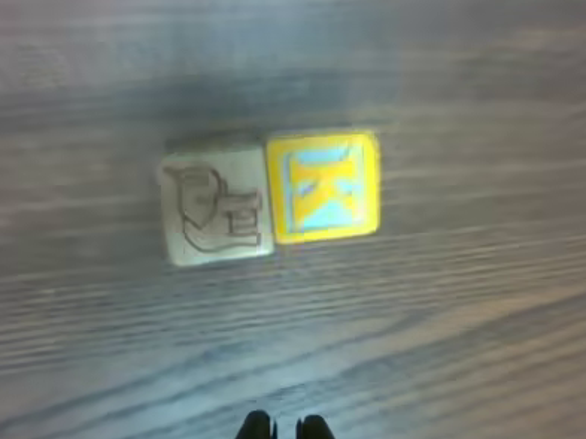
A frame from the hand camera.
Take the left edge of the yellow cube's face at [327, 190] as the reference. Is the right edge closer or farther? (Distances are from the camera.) farther
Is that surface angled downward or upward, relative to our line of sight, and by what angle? down by 8 deg
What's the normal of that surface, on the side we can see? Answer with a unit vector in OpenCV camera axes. [0.13, 0.19, -0.97]
